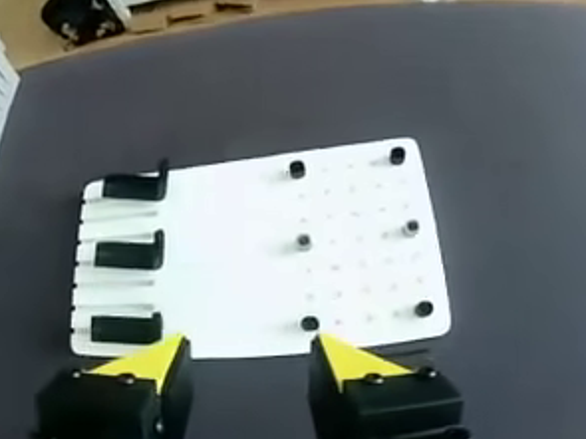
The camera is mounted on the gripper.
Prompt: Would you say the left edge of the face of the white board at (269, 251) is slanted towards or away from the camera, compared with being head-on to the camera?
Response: away

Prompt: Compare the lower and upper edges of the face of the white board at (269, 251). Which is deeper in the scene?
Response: upper

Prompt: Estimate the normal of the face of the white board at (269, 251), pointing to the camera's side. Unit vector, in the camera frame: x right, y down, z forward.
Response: (-0.13, -0.35, -0.93)

